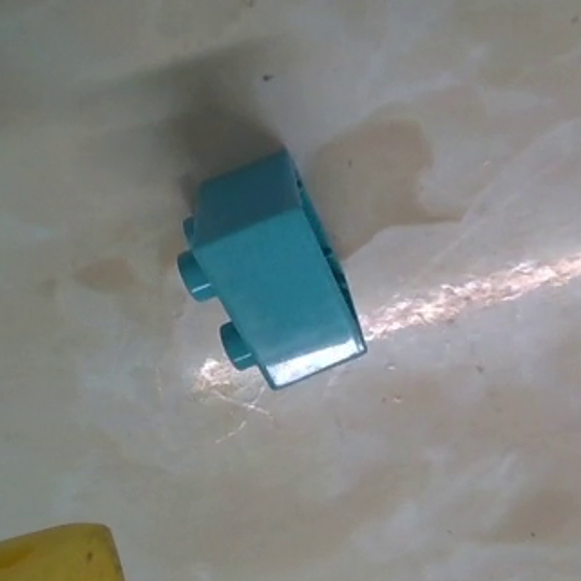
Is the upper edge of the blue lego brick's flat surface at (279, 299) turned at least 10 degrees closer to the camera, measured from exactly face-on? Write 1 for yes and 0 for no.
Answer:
1
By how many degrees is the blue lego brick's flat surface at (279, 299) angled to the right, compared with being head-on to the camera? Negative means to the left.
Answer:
4
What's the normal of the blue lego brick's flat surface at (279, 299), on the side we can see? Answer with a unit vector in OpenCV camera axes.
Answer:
(0.07, 0.45, -0.89)
